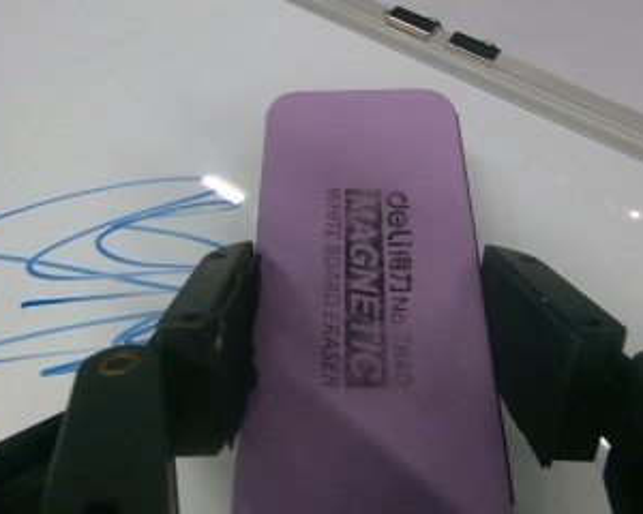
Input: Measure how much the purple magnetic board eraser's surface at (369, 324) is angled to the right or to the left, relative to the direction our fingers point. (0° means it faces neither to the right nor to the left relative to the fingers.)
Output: left by 4°
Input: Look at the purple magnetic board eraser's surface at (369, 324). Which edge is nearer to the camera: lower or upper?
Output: lower
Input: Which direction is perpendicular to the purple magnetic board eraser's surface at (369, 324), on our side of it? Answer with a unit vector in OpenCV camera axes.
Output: x=-0.04, y=-0.37, z=-0.93
